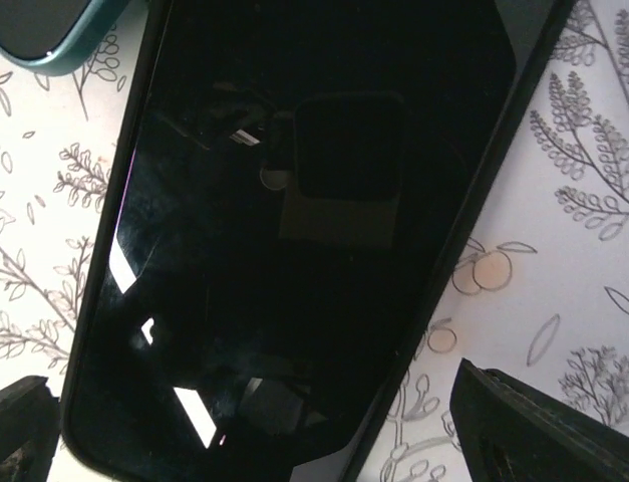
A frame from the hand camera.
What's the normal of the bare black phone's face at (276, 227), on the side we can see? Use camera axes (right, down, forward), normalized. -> x=0.01, y=0.21, z=-0.98
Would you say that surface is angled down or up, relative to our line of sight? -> Down
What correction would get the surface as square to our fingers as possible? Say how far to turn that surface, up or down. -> Turn it down by 12°
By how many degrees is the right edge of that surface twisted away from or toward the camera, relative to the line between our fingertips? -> Toward by 6°
